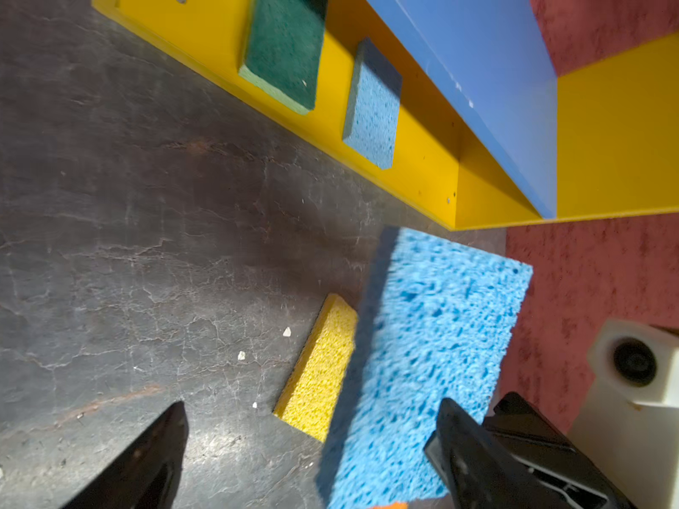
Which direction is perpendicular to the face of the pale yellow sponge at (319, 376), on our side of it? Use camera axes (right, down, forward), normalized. x=0.71, y=-0.04, z=-0.70
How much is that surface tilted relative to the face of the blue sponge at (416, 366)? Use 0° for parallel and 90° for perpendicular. 26°
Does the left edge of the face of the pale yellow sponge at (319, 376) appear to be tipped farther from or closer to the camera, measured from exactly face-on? closer
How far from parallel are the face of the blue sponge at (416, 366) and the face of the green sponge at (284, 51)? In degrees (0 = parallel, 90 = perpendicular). 25°
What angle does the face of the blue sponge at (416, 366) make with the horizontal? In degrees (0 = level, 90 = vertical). 26°
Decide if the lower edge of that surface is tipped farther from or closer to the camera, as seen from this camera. farther
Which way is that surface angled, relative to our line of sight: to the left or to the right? right
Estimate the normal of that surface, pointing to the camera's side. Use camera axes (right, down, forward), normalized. x=0.39, y=0.20, z=-0.90
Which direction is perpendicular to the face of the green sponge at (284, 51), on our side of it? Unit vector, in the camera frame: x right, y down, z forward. x=0.70, y=-0.03, z=-0.71
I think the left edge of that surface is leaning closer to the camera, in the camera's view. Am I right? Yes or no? yes
